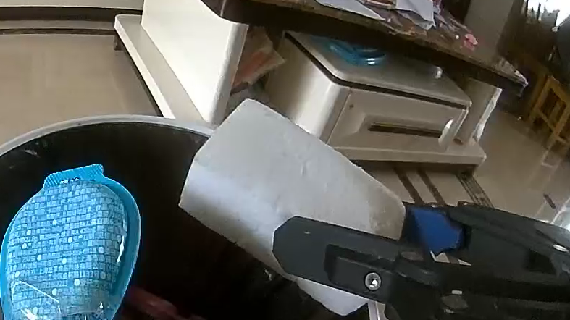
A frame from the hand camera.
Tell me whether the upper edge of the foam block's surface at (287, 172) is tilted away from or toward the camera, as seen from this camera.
away
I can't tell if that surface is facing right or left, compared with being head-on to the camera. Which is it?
right
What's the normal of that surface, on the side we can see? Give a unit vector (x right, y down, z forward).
[0.38, -0.64, -0.67]
